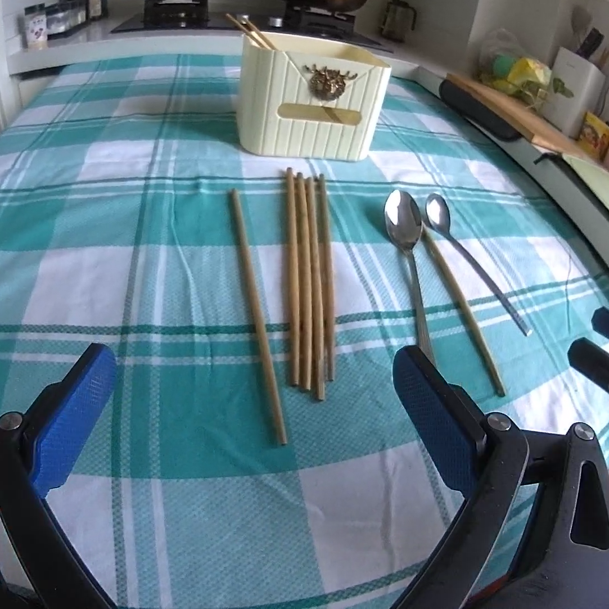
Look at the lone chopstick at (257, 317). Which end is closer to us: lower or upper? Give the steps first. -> Ends: upper (232, 189); lower (283, 445)
Axis, lower to upper (right, down, forward): (-0.25, -0.79, 0.56)
Result: The lower end
